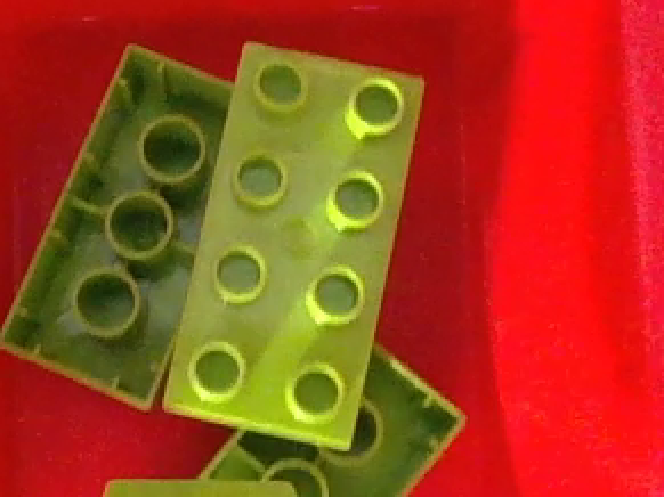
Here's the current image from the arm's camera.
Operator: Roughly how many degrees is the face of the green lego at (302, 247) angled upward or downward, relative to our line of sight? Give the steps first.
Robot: Normal (right, down, forward): (0.12, -0.21, -0.97)
Result: Upward by 12°
